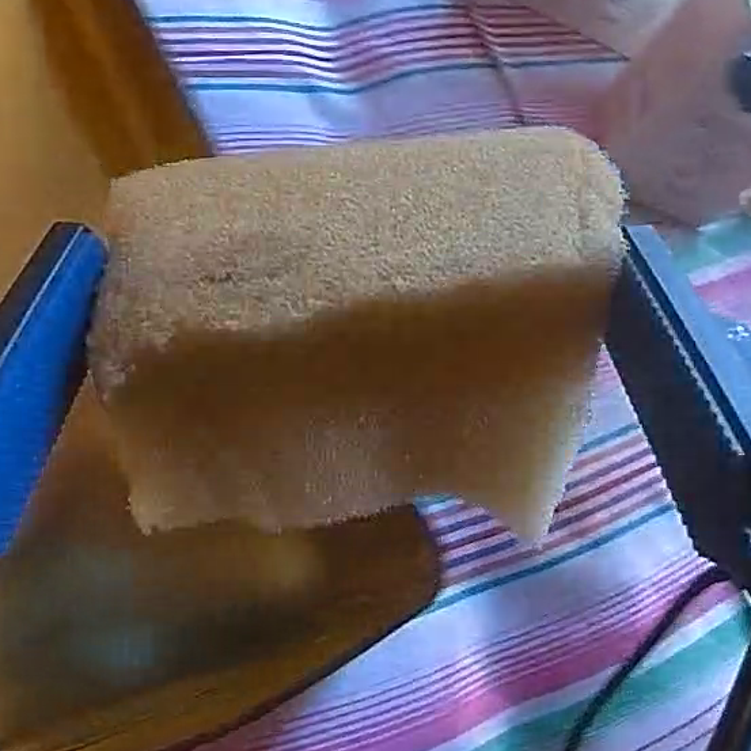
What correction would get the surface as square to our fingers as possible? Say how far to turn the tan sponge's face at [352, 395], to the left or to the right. Turn it 6 deg left
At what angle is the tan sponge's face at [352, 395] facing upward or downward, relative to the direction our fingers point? 10 deg down
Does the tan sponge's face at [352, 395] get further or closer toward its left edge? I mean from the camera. Closer
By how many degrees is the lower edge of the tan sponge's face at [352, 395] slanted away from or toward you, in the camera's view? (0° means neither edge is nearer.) 52 deg away
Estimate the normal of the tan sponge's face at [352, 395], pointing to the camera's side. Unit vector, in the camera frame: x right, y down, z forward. x=0.14, y=0.76, z=-0.63
